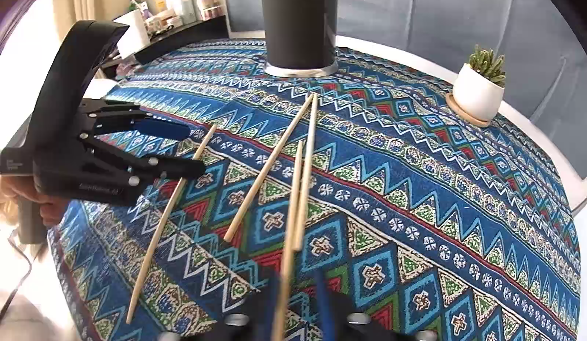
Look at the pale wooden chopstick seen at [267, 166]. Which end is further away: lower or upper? upper
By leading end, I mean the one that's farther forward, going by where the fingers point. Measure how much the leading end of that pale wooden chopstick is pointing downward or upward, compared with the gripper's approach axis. up by 45 degrees
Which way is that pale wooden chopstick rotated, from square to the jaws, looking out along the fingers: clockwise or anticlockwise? clockwise
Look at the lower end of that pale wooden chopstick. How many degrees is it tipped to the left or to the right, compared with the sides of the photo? left by 31 degrees
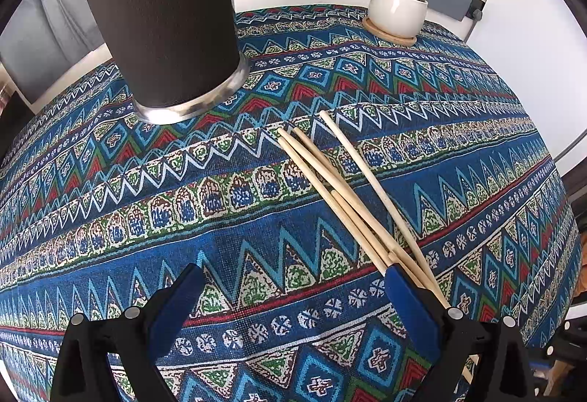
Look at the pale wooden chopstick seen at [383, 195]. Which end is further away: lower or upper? upper
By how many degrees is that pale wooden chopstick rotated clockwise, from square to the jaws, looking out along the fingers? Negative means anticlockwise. -33
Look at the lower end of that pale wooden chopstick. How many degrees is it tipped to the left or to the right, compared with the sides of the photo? right by 33 degrees
